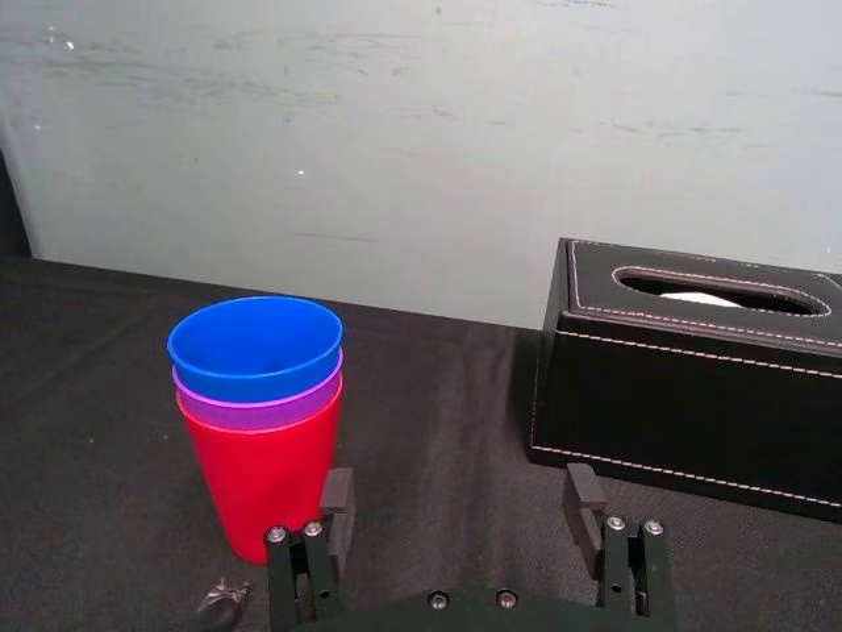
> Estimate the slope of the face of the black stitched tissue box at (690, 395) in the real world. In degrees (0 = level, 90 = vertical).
90°
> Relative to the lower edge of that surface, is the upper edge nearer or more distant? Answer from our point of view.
nearer
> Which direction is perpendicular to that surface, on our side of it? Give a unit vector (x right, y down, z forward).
(-0.22, 0.44, -0.87)
